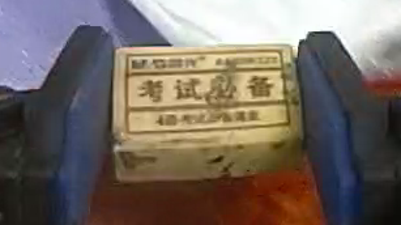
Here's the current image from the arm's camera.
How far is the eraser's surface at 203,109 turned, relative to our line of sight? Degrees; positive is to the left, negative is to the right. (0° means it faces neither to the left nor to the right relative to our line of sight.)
3
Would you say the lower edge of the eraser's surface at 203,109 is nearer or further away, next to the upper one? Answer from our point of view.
nearer
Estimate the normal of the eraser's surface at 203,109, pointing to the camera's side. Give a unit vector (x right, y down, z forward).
(-0.05, -0.39, -0.92)
